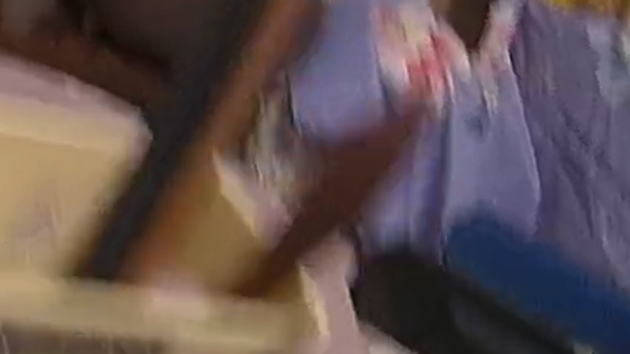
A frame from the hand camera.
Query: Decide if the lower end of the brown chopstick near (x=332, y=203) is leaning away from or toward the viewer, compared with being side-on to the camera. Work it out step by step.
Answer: Ends: lower (x=242, y=301); upper (x=418, y=102)
Axis, upper to lower (right, down, forward): x=-0.66, y=0.72, z=0.22
Result: away from the viewer
